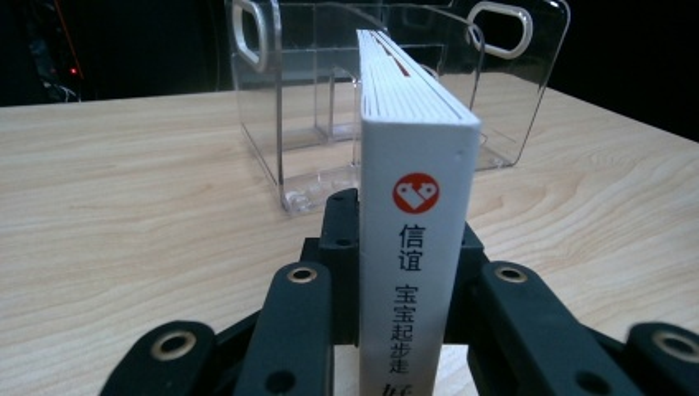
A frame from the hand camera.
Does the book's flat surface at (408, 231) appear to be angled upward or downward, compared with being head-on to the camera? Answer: downward
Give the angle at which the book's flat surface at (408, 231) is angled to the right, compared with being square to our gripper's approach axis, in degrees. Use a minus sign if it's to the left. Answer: -4
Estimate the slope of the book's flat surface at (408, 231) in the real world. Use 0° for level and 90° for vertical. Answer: 82°
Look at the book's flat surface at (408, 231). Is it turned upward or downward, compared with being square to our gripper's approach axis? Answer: downward
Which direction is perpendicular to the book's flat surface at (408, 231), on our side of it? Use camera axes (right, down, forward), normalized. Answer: x=-0.07, y=0.44, z=-0.90
